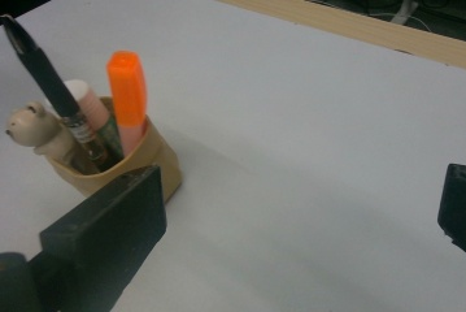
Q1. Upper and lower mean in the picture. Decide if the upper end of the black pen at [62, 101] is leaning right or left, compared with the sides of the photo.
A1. left

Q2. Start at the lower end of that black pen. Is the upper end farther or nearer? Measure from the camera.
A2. nearer

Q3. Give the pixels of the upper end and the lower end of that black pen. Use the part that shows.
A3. [3, 15] and [106, 168]

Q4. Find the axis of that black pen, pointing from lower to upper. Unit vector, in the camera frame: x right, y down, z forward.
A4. [-0.08, -0.66, -0.75]

